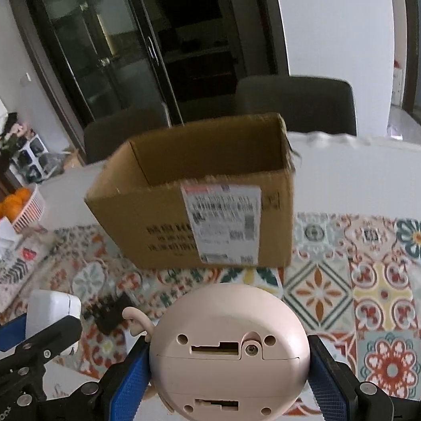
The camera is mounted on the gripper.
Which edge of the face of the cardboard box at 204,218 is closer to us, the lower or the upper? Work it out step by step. Normal (right, down, forward): (-0.15, 0.70, -0.69)
Result: the upper edge
